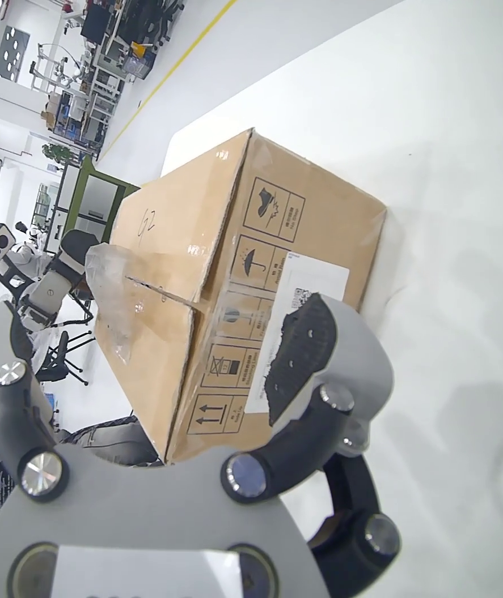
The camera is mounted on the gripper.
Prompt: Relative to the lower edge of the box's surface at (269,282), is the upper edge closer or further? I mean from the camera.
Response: Closer.

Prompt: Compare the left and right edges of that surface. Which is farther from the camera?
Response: Right.

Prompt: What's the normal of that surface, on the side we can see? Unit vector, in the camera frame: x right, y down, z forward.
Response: x=0.61, y=0.24, z=-0.76

